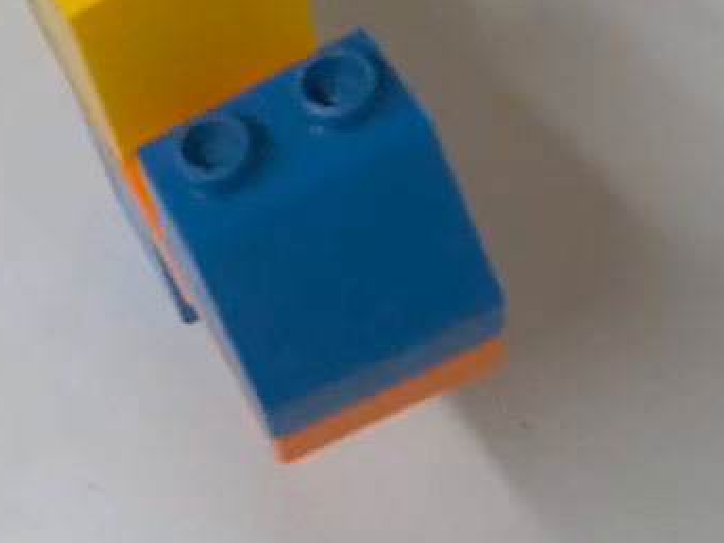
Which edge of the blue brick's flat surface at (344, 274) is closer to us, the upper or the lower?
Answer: upper
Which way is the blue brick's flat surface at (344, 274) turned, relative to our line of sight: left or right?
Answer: right
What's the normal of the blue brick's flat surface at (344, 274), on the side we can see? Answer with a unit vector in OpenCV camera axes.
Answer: [0.36, 0.34, -0.87]
